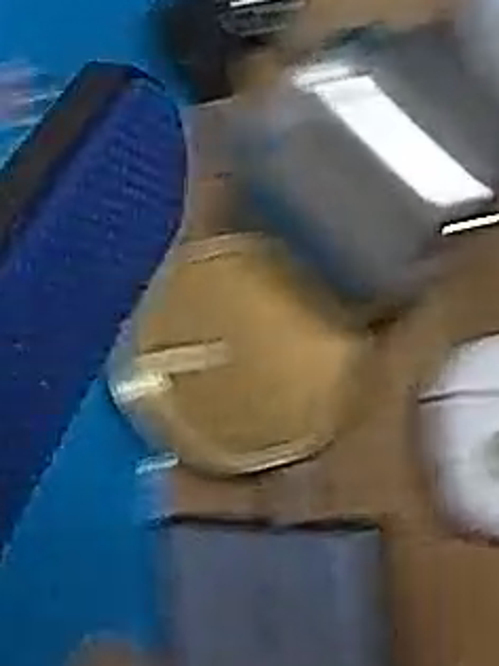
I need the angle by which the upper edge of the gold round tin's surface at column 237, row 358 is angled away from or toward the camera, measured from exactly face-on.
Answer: 3° toward
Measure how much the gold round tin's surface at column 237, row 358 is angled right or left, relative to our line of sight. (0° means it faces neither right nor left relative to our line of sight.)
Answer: 16° left
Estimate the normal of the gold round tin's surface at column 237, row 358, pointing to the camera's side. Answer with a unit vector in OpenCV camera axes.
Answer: (-0.27, 0.02, -0.96)
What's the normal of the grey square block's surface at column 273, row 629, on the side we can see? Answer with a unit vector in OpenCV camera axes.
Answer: (-0.31, -0.02, -0.95)
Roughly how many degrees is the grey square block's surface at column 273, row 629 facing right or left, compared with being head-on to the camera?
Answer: 18° left
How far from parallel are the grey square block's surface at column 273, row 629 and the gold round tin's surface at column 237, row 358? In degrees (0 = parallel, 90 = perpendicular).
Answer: 3°
